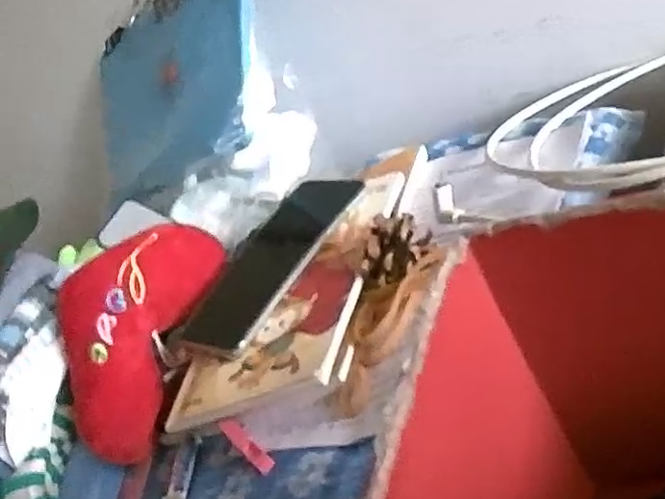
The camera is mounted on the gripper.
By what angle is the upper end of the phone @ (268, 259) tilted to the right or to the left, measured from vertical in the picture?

Right by 37°

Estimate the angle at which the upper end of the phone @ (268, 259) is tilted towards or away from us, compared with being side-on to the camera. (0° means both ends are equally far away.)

Away by 30°

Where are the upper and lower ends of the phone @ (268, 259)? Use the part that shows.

(347, 165) and (198, 359)

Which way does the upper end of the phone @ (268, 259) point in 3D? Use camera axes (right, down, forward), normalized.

[0.53, -0.66, 0.54]

